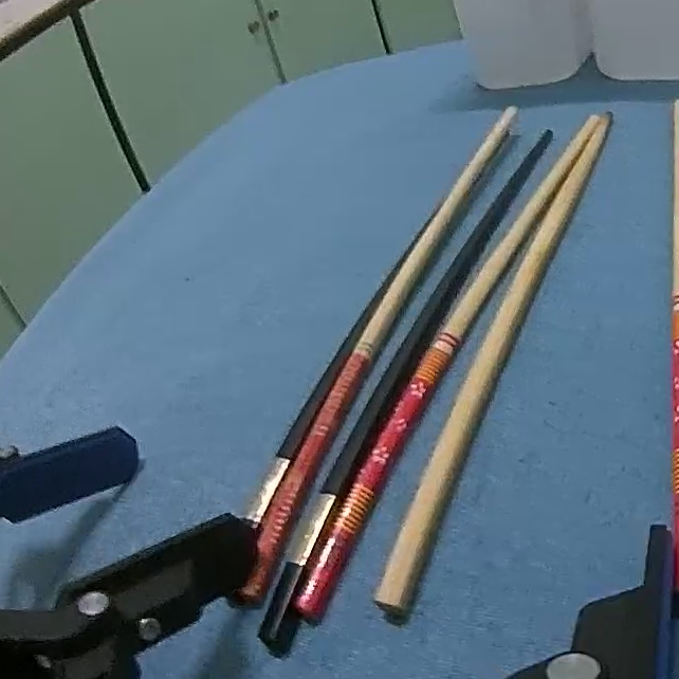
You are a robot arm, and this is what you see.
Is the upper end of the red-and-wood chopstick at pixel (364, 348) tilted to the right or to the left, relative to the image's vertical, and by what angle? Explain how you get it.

Ends: upper (518, 110); lower (246, 604)
Result: to the right by 29°

